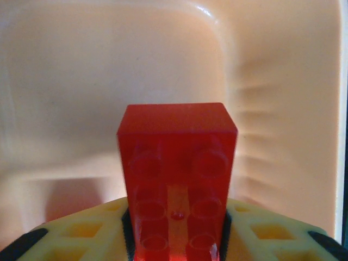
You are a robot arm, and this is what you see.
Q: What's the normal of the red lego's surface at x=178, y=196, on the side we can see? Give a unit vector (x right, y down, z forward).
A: [0.03, 0.43, -0.90]
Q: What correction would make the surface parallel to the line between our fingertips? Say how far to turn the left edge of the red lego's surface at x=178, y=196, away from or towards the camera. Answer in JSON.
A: {"turn": "away", "degrees": 3}
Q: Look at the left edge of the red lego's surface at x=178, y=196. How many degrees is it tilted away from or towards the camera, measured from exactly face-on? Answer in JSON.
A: {"direction": "towards", "degrees": 3}
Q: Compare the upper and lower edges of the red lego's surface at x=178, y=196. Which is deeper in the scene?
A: Lower.
